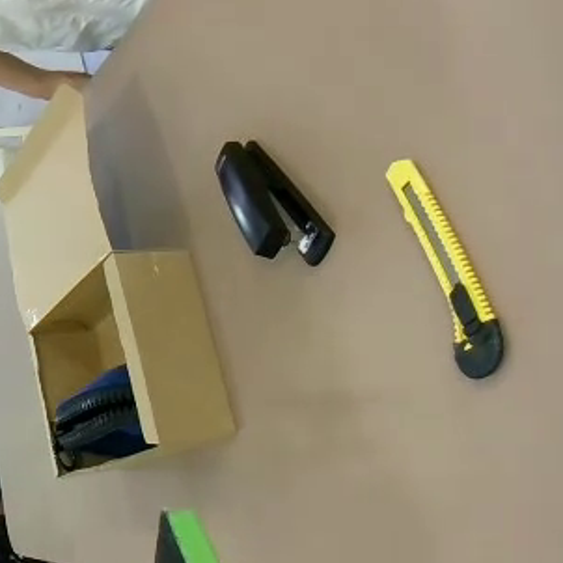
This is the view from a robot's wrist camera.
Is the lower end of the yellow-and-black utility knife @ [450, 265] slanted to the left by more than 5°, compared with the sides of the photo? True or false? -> false
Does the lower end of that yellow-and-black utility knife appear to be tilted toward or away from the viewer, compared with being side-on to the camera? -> toward
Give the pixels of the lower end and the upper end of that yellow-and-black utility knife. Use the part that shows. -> [494, 372] and [397, 161]
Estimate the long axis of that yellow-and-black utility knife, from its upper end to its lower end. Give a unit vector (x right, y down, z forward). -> x=0.35, y=0.87, z=-0.36
